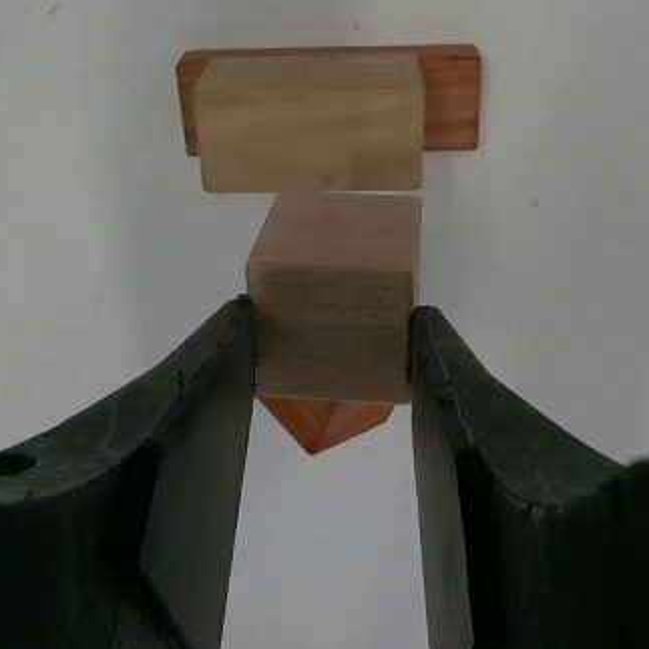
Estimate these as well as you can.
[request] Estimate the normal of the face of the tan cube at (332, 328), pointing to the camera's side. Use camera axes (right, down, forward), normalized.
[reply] x=-0.13, y=0.58, z=-0.81
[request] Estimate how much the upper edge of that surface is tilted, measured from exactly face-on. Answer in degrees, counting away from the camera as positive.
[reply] -36
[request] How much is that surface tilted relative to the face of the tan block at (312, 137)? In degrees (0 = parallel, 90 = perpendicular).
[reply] 6 degrees
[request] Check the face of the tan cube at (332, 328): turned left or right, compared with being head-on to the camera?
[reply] left
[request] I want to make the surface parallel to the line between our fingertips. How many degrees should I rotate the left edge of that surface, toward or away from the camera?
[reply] turn it toward the camera by 5 degrees
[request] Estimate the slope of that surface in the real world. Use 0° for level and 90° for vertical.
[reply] 6 degrees
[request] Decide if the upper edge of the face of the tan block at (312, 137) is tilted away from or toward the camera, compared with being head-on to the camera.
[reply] toward the camera
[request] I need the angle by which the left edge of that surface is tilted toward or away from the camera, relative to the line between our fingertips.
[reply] toward the camera by 1 degree
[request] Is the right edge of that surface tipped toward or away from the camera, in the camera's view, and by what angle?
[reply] toward the camera by 3 degrees
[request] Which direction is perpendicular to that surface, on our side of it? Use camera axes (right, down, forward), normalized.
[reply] x=-0.03, y=0.58, z=-0.81
